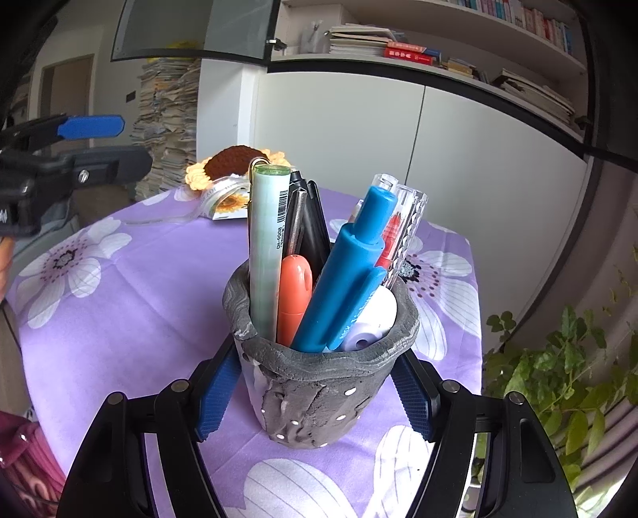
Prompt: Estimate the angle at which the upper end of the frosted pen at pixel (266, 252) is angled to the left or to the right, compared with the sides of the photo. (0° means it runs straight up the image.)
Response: 3° right

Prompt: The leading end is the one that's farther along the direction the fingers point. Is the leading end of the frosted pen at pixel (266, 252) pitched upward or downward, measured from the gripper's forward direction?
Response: Down

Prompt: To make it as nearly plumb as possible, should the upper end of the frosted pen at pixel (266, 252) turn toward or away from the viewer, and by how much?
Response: Turn it 3° toward the viewer

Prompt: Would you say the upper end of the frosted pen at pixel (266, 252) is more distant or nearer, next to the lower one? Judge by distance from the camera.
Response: Nearer

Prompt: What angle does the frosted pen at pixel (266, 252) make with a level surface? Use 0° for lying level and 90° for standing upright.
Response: 86°

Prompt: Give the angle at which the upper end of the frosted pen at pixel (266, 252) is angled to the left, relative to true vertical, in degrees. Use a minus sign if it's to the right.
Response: -3

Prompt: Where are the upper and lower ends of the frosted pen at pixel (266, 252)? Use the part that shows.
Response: (273, 164) and (263, 340)

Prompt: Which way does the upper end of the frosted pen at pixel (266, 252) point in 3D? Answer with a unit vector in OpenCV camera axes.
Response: [0.16, -0.86, -0.49]

